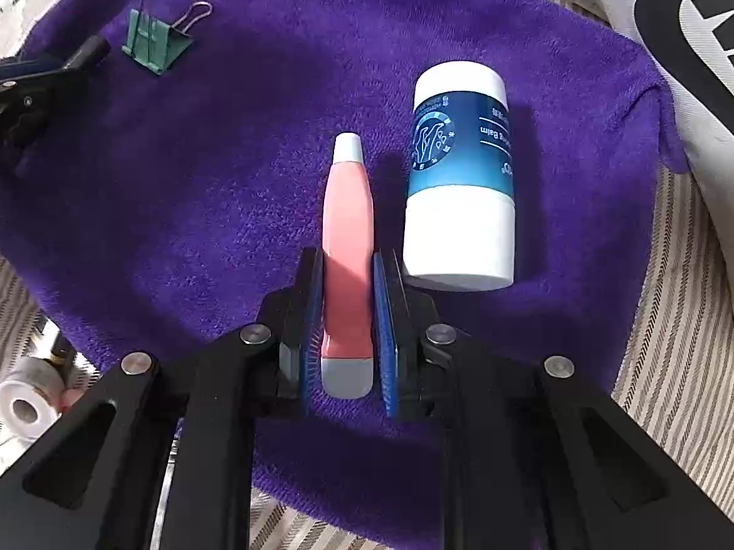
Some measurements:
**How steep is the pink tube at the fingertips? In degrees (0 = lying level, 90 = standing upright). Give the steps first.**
Ends: upper (348, 133); lower (345, 398)
Axis, lower to upper (right, down, forward): [0.00, -1.00, 0.06]
Up: [-0.01, -0.15, -0.99]
Result: 5 degrees.

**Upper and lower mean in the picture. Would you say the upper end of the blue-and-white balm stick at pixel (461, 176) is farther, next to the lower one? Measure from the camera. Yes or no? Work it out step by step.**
Ends: upper (459, 61); lower (456, 291)
Axis, lower to upper (right, down, forward): [0.12, -0.98, 0.14]
Result: Yes.

